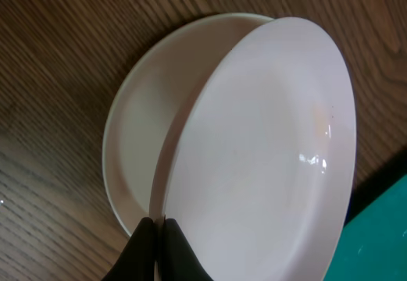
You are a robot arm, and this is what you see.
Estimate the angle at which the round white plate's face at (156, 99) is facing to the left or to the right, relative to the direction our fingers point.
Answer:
6° to the right.
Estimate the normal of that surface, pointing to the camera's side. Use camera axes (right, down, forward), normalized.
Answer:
[0.27, 0.21, -0.94]
